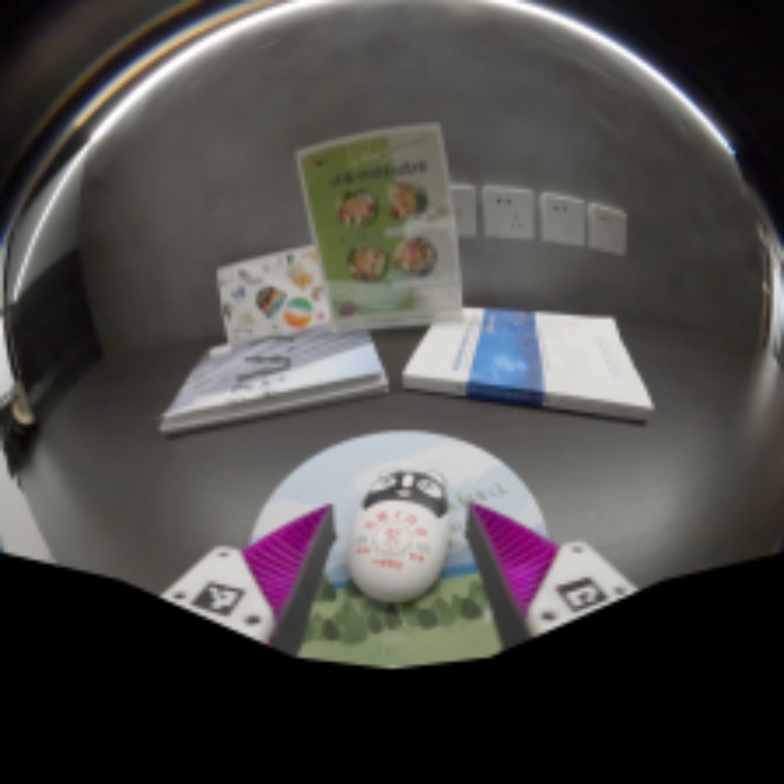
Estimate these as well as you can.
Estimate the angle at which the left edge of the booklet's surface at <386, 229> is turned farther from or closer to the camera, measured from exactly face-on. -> farther by 8°
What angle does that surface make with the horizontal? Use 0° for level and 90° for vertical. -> 89°
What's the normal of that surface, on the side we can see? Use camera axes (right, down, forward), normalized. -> (-0.12, 0.57, -0.81)
